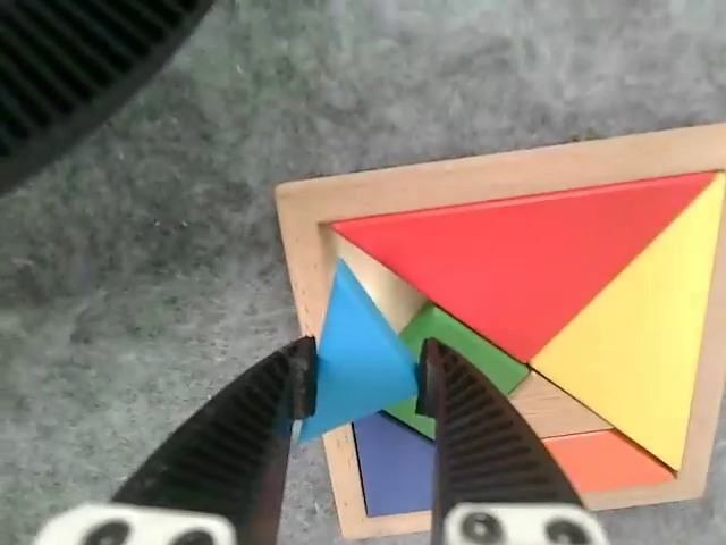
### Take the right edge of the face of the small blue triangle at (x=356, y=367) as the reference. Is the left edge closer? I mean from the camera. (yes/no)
no

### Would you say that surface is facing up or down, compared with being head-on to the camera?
down

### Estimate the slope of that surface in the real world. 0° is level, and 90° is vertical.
12 deg

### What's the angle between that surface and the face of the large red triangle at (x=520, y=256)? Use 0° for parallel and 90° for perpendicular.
8 deg

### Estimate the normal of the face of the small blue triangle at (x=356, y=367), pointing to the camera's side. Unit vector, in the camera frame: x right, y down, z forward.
x=-0.12, y=0.29, z=-0.95

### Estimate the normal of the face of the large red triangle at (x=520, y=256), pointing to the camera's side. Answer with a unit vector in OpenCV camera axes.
x=0.01, y=0.34, z=-0.94

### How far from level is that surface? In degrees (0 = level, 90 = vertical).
4 deg

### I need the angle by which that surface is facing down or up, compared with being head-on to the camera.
19 deg down

